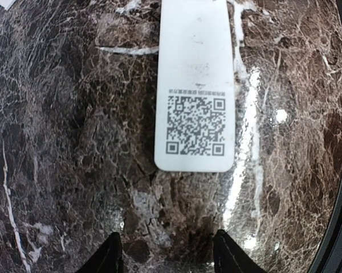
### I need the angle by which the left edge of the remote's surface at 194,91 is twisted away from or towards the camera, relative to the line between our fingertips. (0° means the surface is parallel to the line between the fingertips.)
3° away from the camera

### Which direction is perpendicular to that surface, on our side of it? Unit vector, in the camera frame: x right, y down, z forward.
(-0.02, -0.05, -1.00)

